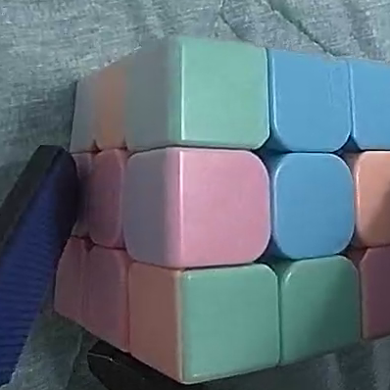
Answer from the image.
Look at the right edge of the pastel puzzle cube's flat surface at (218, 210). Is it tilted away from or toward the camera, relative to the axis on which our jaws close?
away from the camera
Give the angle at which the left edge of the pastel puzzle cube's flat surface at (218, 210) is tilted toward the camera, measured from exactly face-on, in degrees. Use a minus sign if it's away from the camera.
31
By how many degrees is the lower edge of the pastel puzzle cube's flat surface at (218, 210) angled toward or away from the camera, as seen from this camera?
1 deg away from the camera
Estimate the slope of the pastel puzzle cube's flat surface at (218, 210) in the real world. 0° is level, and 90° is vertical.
0 deg
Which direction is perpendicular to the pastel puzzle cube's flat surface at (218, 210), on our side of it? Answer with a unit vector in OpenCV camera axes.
x=0.48, y=0.00, z=-0.88
